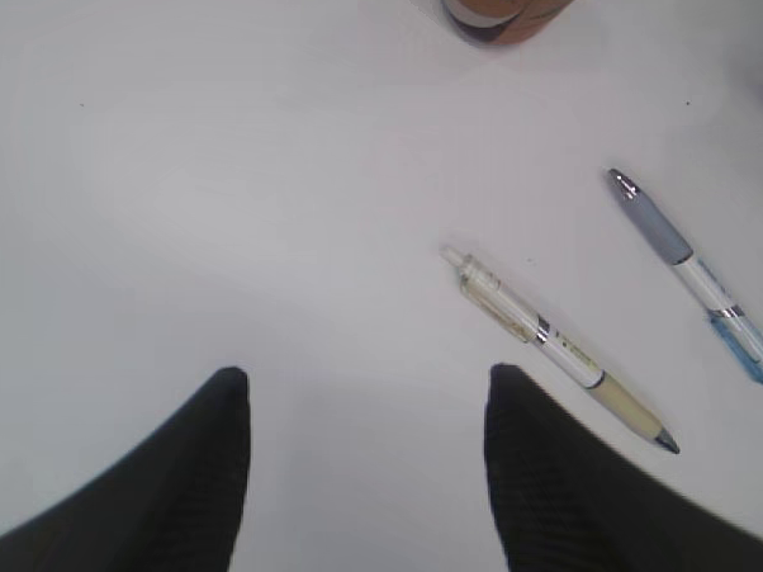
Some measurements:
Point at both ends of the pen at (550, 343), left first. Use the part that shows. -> (441, 250) and (678, 451)
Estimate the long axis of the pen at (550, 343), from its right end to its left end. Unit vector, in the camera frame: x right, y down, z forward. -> (-0.76, -0.63, -0.16)
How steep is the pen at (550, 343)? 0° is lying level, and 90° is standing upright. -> 0°
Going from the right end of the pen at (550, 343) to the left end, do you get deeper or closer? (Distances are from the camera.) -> closer
